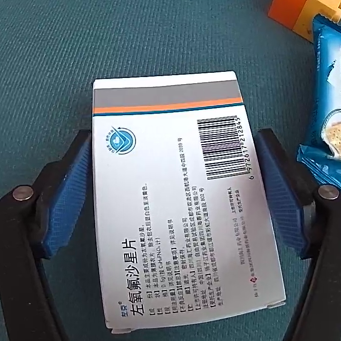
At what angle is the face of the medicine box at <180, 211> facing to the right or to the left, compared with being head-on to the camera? right by 5°
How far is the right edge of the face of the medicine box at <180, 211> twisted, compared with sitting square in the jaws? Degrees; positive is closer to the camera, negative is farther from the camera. -3
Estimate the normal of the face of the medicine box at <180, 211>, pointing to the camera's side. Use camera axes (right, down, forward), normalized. x=0.05, y=-0.18, z=-0.98
